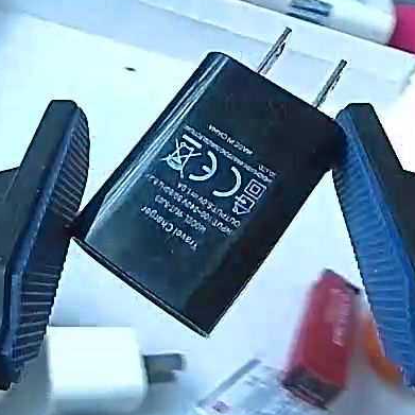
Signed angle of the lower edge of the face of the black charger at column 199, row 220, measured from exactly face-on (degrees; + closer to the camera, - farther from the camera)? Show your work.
Normal (right, down, forward): [0.09, -0.07, -0.99]
Result: 3
